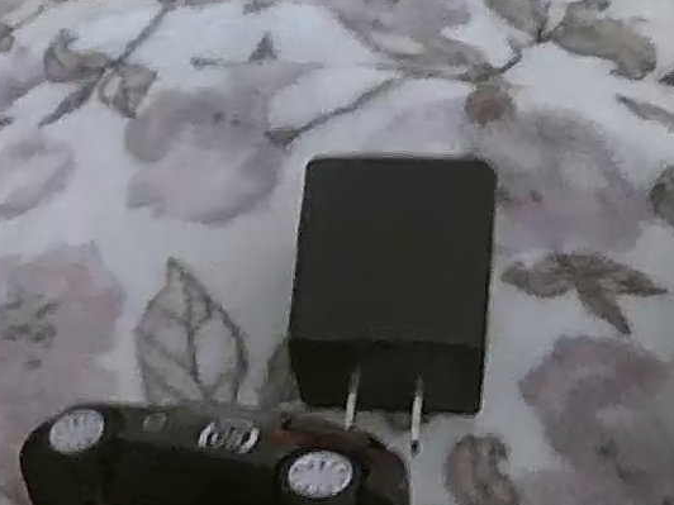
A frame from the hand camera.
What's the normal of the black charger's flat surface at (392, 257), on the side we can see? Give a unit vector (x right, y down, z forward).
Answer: [-0.09, -0.64, -0.76]
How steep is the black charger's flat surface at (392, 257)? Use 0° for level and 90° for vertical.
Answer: 5 deg
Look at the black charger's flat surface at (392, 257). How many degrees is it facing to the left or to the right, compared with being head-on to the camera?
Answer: 2 deg to the left
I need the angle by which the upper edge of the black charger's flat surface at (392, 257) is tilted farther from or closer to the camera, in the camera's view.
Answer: 40 deg farther from the camera
